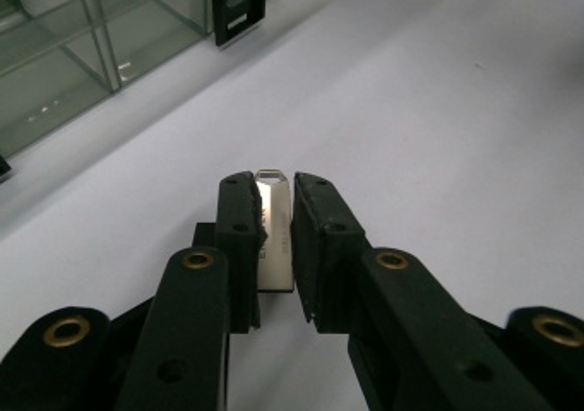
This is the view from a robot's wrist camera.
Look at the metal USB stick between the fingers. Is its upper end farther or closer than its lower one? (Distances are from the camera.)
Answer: farther
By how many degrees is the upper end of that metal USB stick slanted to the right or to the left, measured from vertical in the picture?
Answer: 1° to the right
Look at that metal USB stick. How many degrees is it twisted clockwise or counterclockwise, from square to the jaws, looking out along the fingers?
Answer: 3° clockwise
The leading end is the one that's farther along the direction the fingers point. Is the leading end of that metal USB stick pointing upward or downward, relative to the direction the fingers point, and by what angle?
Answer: 48° upward
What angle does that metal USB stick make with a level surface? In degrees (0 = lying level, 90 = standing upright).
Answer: 3°
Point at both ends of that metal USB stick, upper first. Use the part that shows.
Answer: (x=277, y=169) and (x=275, y=292)
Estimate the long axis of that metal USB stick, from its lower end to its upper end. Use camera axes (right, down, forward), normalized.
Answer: x=-0.01, y=-0.91, z=0.41
